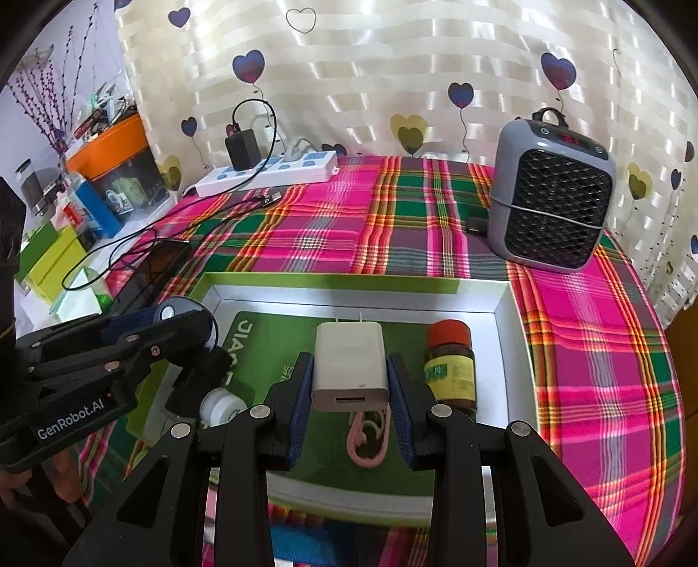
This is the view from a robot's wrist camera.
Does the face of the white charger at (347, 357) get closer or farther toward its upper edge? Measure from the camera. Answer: Farther.
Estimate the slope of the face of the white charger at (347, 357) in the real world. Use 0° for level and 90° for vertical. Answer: 7°.
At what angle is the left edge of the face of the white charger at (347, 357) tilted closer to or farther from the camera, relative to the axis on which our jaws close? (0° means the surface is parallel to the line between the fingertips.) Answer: 4° farther.
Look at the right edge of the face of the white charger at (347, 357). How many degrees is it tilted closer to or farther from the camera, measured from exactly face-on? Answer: 5° closer.
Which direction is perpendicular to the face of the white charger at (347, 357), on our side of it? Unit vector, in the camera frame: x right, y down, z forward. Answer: x=-0.06, y=-0.77, z=-0.63
